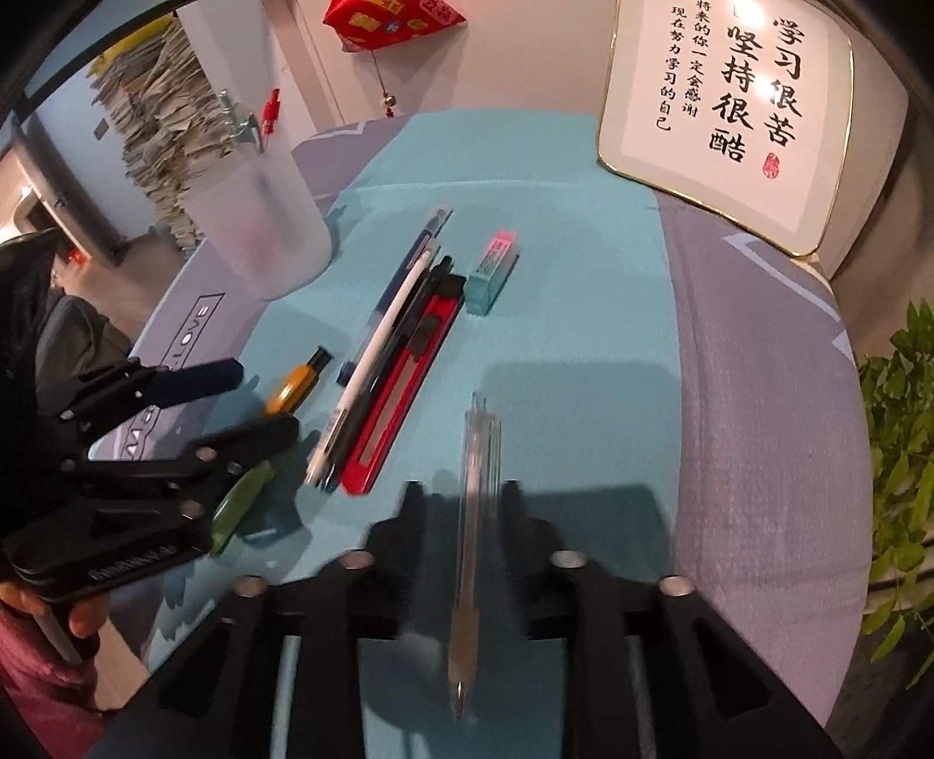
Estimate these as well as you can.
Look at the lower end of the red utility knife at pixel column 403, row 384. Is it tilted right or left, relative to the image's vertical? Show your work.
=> Ends: lower column 349, row 494; upper column 461, row 276
Result: left
